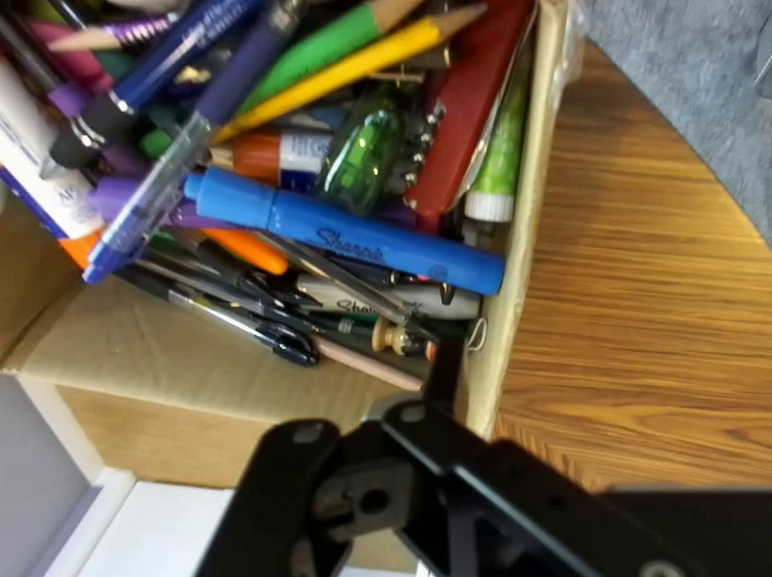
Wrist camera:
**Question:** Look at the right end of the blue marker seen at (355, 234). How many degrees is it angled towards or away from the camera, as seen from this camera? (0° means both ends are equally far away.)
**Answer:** 5 degrees away

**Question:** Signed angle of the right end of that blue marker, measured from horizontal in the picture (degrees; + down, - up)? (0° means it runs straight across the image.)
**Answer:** 17

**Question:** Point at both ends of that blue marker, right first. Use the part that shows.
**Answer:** (502, 279) and (184, 182)

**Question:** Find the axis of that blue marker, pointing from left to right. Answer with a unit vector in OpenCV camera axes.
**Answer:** (0.95, 0.27, 0.15)

